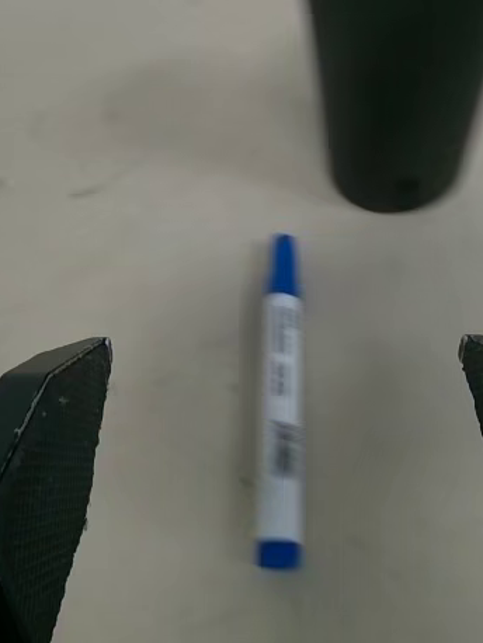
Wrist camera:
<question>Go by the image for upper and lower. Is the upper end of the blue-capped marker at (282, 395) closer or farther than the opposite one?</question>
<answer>Farther.</answer>
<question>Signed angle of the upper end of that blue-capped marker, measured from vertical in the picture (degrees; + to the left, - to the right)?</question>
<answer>0</answer>
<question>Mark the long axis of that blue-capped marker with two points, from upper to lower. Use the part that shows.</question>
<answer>(283, 235) and (281, 569)</answer>
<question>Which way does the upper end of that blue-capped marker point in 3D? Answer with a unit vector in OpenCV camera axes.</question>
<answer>(0.05, -0.83, 0.55)</answer>
